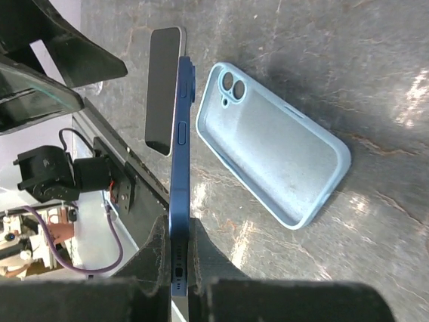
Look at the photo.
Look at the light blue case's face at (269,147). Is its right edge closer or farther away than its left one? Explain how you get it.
Normal (right, down, forward): x=-0.79, y=0.09, z=-0.60
Result: Closer
